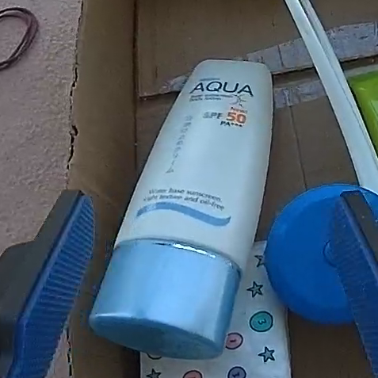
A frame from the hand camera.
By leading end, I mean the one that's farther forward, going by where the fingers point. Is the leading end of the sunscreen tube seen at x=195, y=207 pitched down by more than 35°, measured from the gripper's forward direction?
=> no
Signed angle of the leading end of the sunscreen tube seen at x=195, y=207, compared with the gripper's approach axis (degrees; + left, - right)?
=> -13
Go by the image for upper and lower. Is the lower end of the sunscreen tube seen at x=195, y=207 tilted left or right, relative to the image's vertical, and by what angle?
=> 17° left
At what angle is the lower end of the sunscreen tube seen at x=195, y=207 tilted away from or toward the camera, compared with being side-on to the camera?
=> 40° toward
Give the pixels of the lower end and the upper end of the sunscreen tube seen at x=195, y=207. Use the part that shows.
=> x=150, y=354 and x=239, y=57
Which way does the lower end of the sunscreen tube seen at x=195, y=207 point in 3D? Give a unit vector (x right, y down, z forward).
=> x=-0.24, y=0.75, z=-0.61
